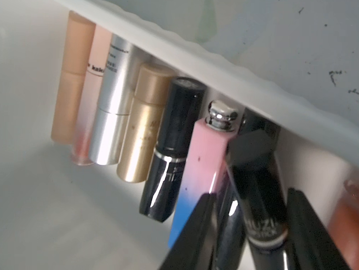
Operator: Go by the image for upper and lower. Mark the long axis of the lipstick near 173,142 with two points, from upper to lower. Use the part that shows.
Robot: 191,78 and 152,220
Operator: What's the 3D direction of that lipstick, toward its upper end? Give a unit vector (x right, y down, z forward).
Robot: x=0.23, y=-0.87, z=-0.44
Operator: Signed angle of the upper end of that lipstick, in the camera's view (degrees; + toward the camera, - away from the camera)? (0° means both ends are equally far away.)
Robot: 30
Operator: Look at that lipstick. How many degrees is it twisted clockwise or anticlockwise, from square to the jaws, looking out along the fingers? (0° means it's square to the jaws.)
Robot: 18 deg clockwise
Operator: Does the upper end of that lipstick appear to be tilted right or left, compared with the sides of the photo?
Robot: right
